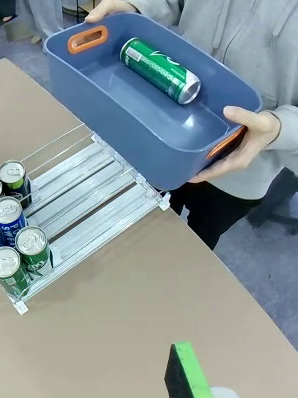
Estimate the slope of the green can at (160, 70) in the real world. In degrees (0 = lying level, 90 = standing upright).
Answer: 1°.
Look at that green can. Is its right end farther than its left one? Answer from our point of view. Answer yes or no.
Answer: No.
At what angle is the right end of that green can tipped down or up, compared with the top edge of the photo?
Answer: 35° down.
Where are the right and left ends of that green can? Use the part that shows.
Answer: (196, 96) and (123, 45)
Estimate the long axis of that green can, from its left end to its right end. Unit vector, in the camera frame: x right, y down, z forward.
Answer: (0.69, 0.68, -0.26)
